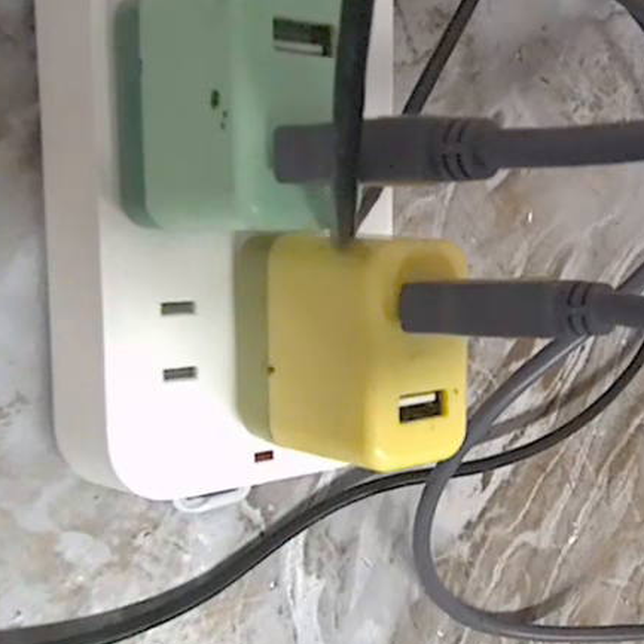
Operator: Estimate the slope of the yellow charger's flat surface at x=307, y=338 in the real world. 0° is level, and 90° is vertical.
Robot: 86 degrees.
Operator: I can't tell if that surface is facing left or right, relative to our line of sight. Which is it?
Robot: Left.
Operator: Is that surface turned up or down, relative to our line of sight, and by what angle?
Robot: Down by 6 degrees.
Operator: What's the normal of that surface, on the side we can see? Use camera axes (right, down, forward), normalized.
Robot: x=-0.78, y=0.06, z=-0.63
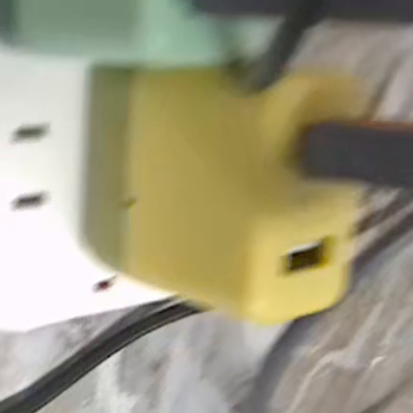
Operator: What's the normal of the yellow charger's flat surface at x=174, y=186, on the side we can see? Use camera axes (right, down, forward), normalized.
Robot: x=-0.66, y=0.12, z=-0.74
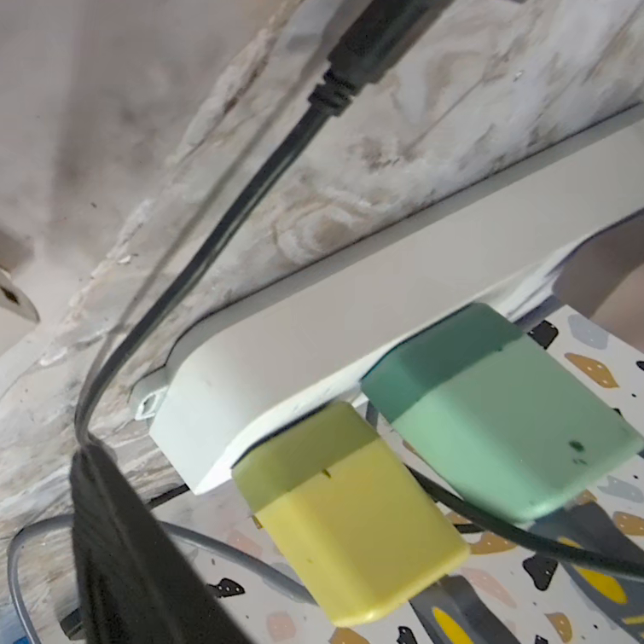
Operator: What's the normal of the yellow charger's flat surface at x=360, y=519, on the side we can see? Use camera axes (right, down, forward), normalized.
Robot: x=0.34, y=-0.44, z=-0.83
